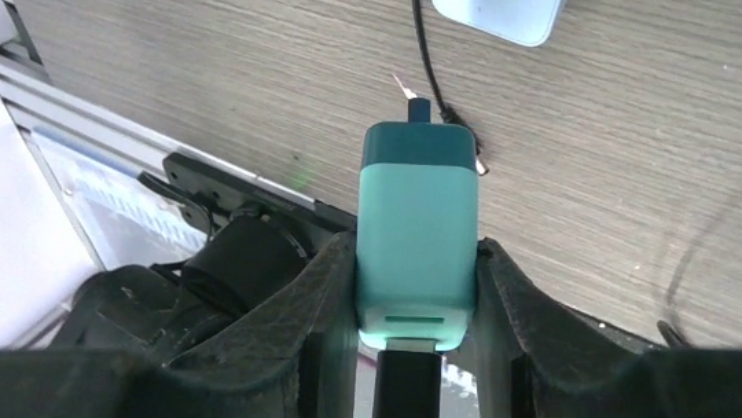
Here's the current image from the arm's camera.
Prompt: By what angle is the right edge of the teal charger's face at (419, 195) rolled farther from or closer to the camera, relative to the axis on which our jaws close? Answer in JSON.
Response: {"direction": "farther", "degrees": 6}

